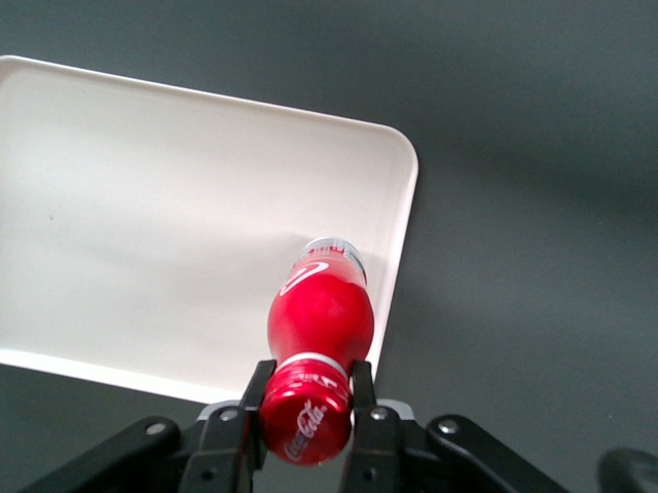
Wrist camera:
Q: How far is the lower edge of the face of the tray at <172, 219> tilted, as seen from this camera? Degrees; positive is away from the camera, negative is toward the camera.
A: 1
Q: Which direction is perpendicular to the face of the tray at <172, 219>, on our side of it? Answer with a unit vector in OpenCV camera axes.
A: x=-0.01, y=0.09, z=-1.00
